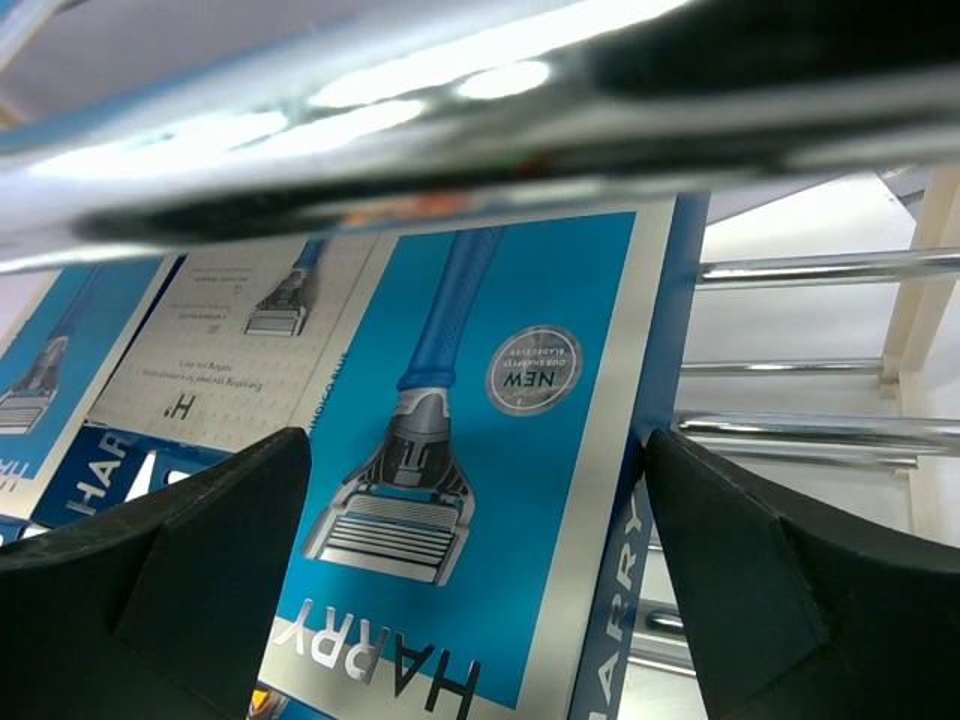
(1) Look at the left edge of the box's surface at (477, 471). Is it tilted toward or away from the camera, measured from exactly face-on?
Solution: Away from the camera.
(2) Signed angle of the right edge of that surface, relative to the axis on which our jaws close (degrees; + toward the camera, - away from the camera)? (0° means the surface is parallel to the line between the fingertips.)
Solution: 24
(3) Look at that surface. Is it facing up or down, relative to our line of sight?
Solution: Up.
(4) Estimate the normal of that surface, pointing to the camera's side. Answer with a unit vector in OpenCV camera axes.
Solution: [-0.40, -0.49, -0.78]
